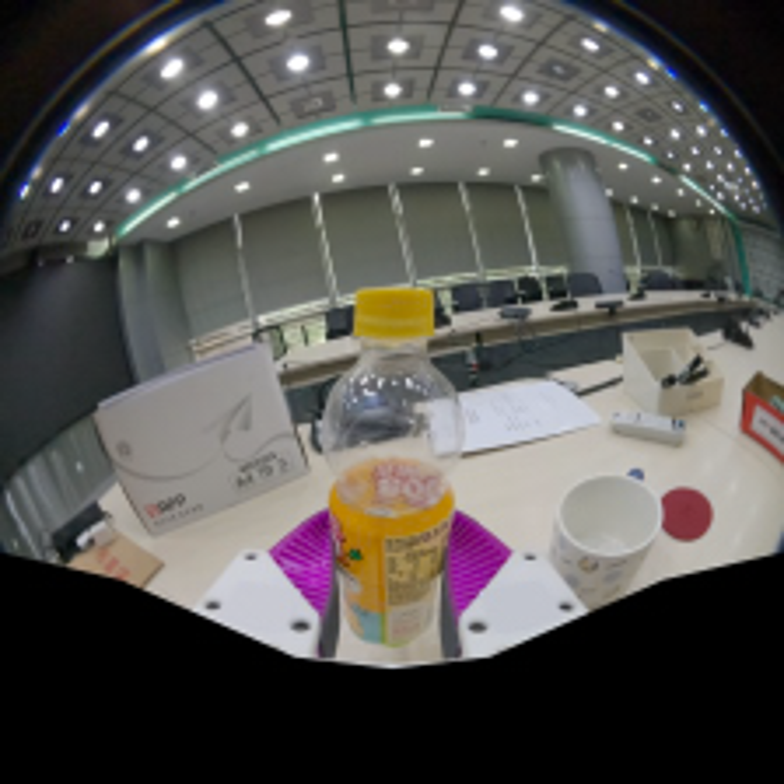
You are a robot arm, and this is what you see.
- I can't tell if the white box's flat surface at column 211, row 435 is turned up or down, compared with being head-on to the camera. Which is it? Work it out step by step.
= Normal (right, down, forward): (0.59, 0.16, -0.79)
Result: down
